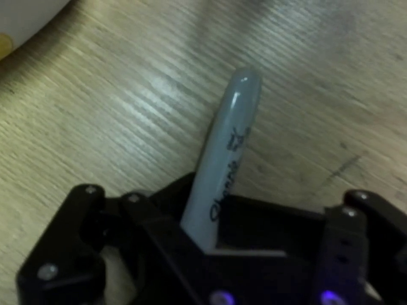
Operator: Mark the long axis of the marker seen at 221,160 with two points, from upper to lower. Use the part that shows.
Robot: 253,69 and 191,247
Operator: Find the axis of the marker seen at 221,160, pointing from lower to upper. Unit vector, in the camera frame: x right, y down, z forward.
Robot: [0.32, -0.93, 0.19]
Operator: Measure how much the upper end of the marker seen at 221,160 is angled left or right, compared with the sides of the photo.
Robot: 19 degrees right
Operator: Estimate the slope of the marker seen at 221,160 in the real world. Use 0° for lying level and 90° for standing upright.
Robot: 1 degree
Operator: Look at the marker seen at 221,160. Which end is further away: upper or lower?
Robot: Upper
